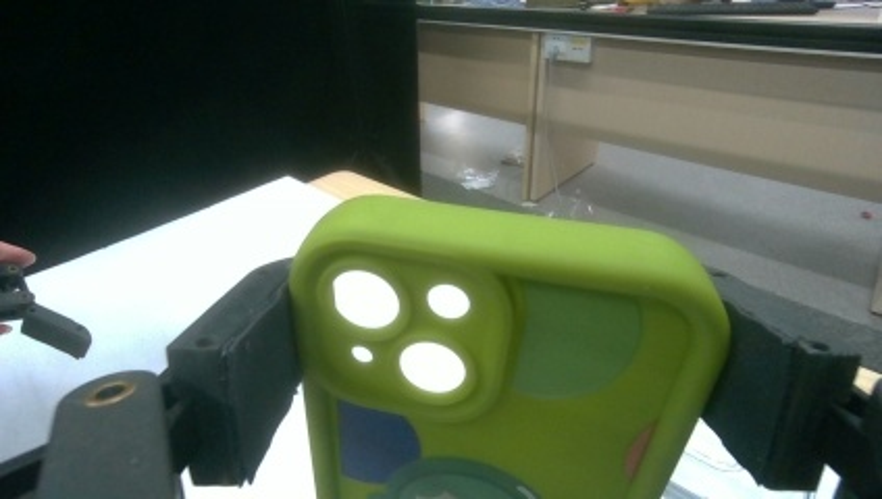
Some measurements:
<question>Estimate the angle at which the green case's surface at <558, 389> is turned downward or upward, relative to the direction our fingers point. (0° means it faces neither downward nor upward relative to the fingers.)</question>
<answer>down by 4°</answer>
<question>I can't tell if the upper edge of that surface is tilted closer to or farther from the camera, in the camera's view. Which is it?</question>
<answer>closer</answer>
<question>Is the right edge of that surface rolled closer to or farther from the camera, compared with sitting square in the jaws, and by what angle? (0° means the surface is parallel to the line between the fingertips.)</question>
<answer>closer by 8°</answer>
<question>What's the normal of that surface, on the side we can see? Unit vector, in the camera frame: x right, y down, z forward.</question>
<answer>(-0.13, 0.36, -0.92)</answer>
